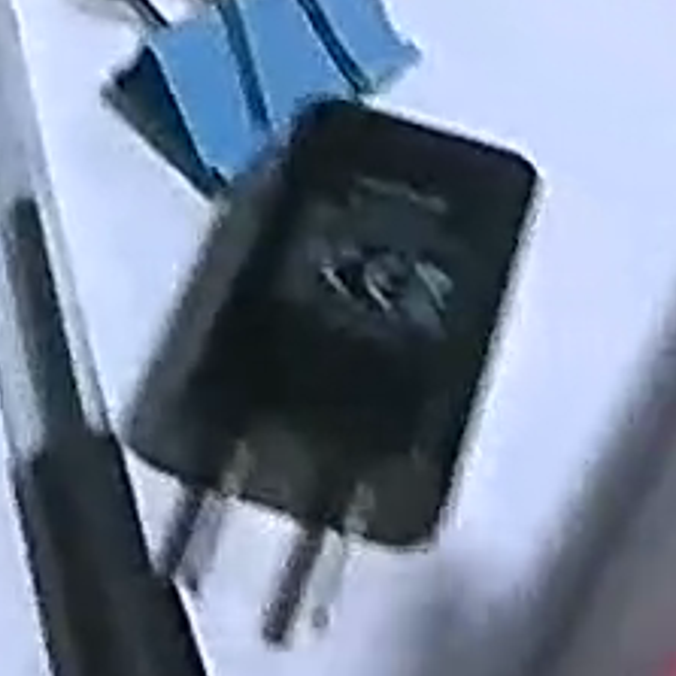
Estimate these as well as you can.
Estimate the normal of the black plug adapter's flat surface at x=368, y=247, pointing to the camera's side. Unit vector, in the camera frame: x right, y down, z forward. (0.10, -0.48, -0.87)
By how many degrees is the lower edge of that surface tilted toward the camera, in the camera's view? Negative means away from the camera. 32
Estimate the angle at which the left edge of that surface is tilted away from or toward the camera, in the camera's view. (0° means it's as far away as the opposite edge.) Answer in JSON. {"direction": "toward", "degrees": 8}
